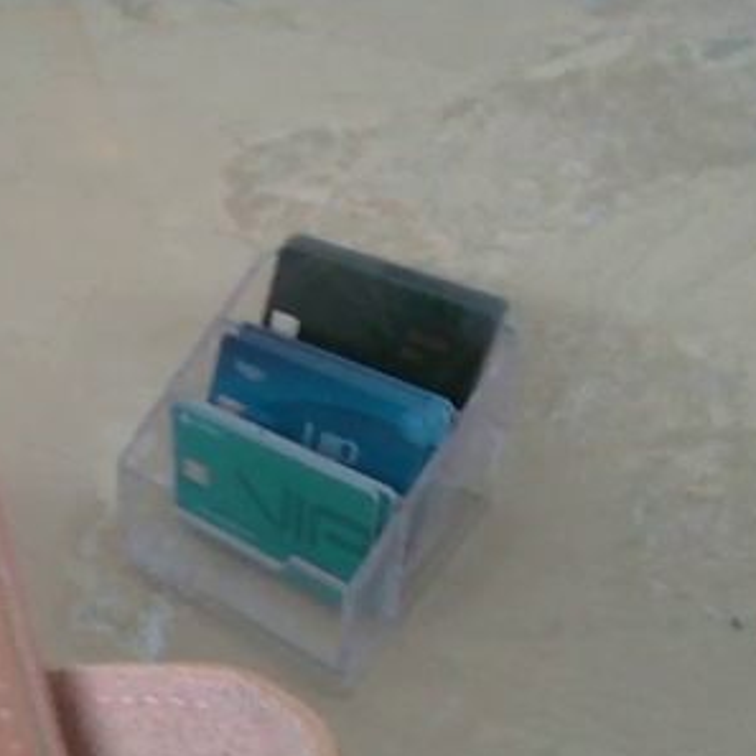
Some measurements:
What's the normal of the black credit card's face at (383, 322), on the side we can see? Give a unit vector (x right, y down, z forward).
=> [-0.46, 0.00, -0.89]
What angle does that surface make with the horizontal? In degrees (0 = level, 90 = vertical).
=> 44 degrees
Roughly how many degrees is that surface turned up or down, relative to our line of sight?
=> 3 degrees up
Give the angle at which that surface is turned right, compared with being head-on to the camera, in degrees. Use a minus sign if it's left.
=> -27
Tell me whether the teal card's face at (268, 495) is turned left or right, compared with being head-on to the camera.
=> Left
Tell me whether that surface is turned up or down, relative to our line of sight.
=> Down
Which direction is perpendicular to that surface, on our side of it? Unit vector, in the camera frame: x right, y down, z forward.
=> [-0.55, 0.35, -0.76]
